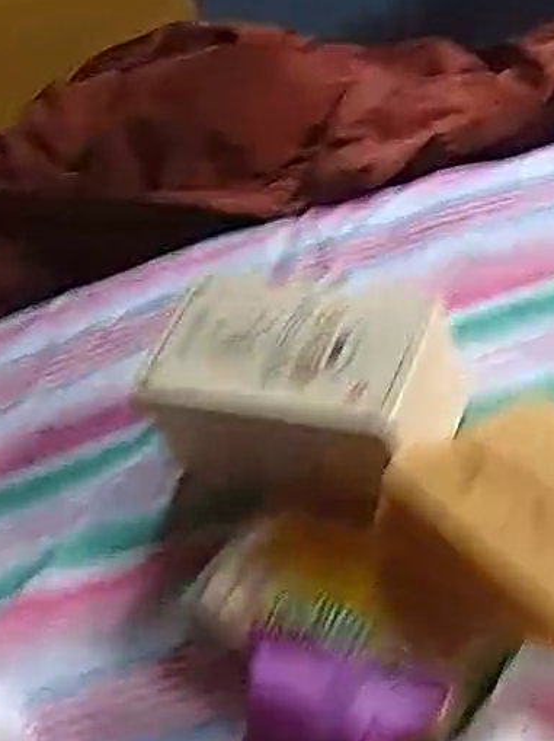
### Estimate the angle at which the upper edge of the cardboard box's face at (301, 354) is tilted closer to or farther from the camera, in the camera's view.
Farther by 41°

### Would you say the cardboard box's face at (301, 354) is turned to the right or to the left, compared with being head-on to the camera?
Left

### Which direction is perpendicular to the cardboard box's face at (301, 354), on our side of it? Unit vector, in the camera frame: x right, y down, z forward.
(-0.34, -0.61, -0.71)

